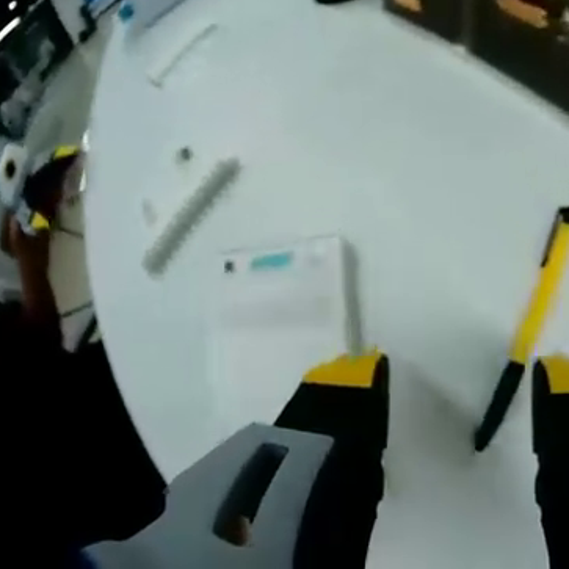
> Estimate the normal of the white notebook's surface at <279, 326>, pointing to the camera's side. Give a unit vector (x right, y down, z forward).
x=-0.47, y=-0.21, z=-0.86
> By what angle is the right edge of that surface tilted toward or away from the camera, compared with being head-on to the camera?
29° toward
